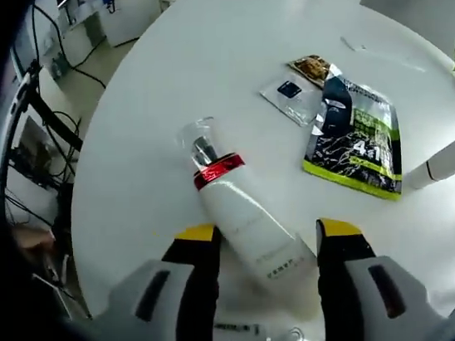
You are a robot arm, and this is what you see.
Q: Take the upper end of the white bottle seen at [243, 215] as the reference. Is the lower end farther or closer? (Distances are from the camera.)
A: Closer.
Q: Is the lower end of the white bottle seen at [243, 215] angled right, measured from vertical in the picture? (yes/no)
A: Yes.
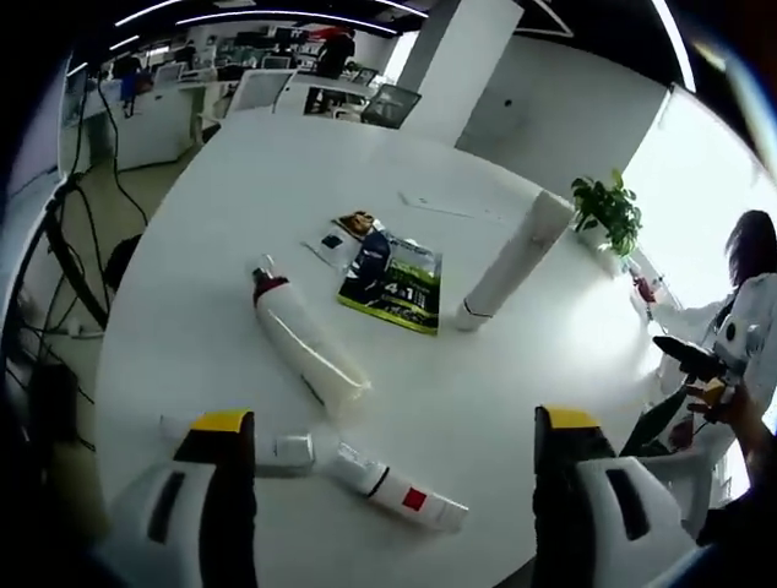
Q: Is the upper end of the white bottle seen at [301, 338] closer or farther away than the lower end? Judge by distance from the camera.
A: Farther away.
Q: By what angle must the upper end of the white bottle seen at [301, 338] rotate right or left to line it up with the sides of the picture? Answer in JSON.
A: {"turn": "right", "degrees": 35}
